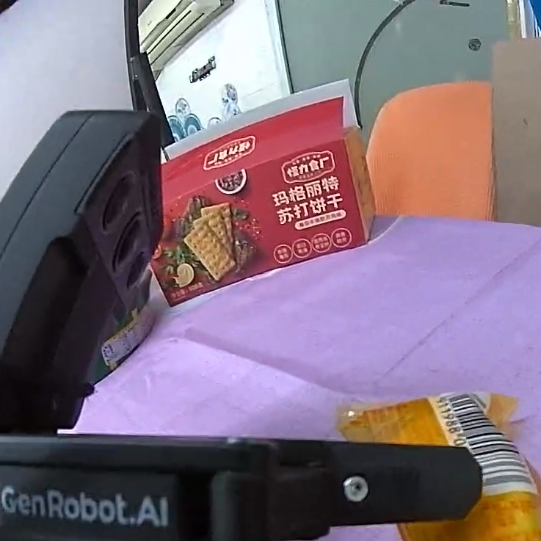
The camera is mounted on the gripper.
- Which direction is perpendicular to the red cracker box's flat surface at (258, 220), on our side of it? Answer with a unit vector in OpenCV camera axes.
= x=-0.25, y=0.36, z=-0.90
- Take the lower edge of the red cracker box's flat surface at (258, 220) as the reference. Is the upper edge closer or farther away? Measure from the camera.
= closer
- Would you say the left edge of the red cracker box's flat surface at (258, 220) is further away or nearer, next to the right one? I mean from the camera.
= further away
